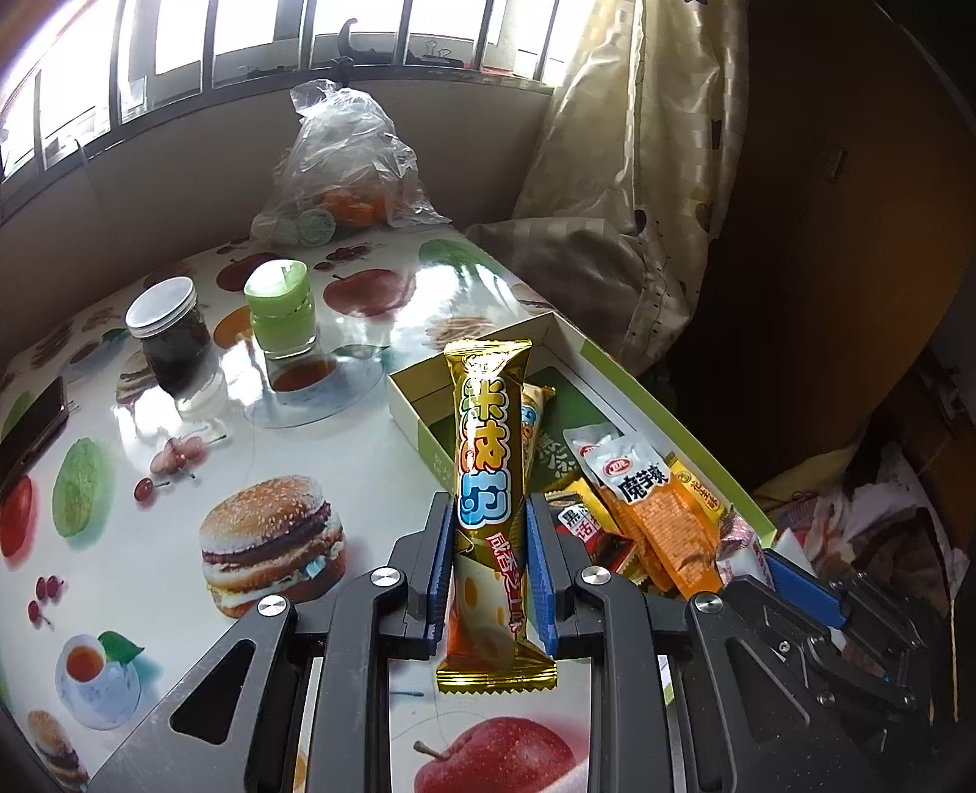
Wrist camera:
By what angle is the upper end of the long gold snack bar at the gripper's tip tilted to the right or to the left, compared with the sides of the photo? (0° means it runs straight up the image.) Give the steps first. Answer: Ends: upper x=487, y=340; lower x=487, y=692
Result: 0 deg
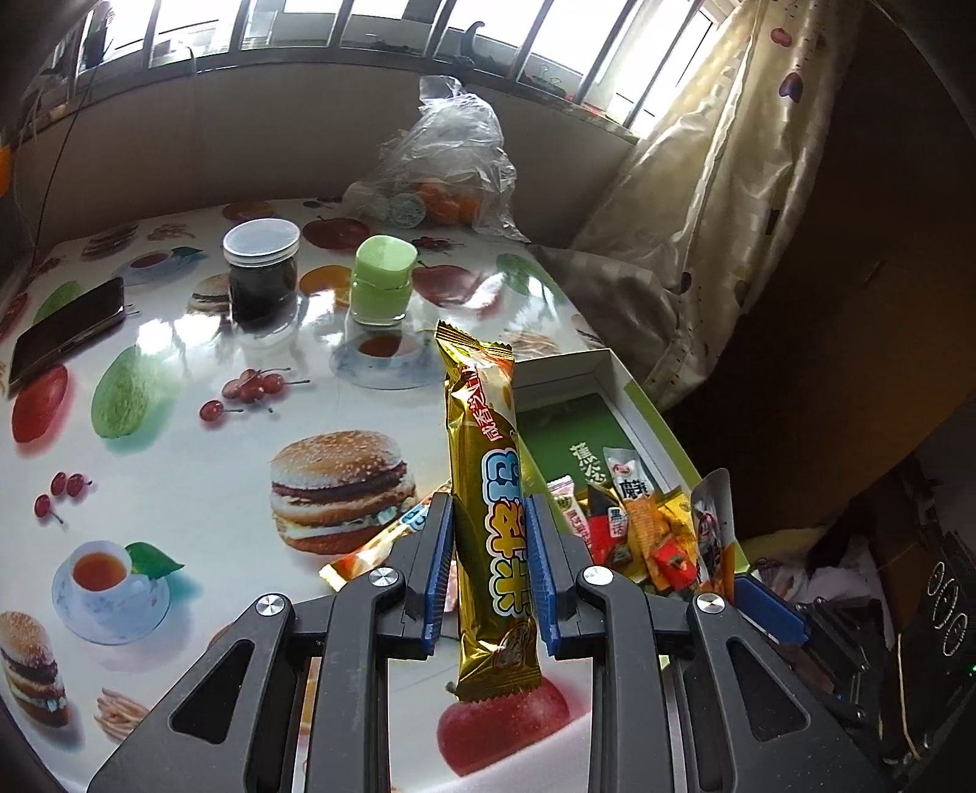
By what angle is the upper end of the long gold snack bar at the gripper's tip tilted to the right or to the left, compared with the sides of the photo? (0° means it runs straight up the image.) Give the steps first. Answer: Ends: upper x=472, y=319; lower x=505, y=699
Result: 5 deg left
